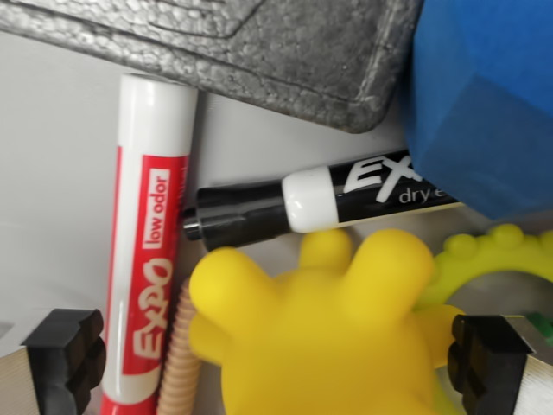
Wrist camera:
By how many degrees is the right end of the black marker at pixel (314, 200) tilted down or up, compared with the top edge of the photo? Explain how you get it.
Ends: right (451, 173); left (183, 225)
Result: Up by 11°
